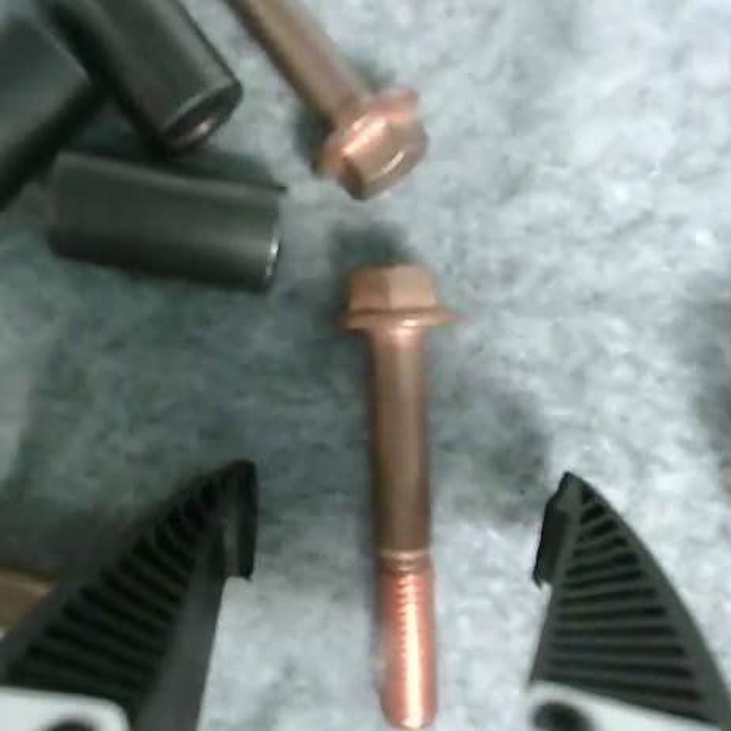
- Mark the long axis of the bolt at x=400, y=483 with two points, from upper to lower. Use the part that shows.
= x=392, y=266 and x=410, y=728
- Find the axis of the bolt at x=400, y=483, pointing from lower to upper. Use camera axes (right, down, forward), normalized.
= x=-0.04, y=-1.00, z=-0.09
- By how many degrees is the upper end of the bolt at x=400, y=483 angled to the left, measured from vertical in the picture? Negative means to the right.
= 2
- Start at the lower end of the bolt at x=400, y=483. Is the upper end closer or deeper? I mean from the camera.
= Closer
